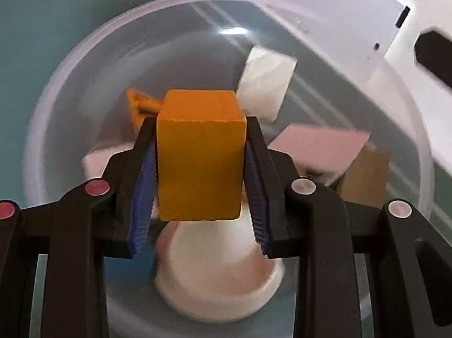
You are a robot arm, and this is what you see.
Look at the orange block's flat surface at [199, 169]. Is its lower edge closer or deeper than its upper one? deeper
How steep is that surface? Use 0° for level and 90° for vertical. 51 degrees
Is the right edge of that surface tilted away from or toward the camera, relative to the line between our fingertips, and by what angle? 0 degrees
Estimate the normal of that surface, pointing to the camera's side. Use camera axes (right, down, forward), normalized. (0.07, 0.50, -0.86)
